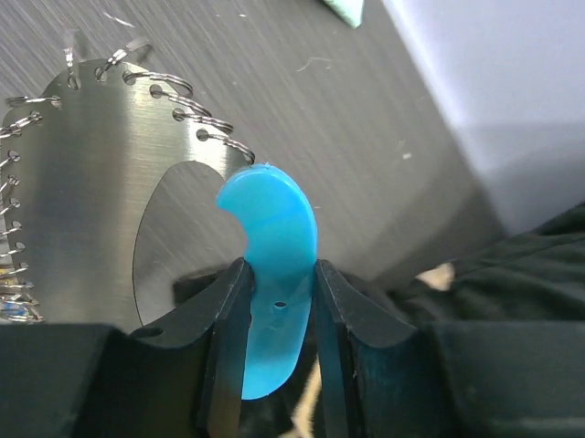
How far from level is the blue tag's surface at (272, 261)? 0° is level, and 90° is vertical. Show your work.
Normal (right, down, forward): [0.03, 0.41, -0.91]
Up: [0.50, -0.09, -0.86]
Result: 40 deg

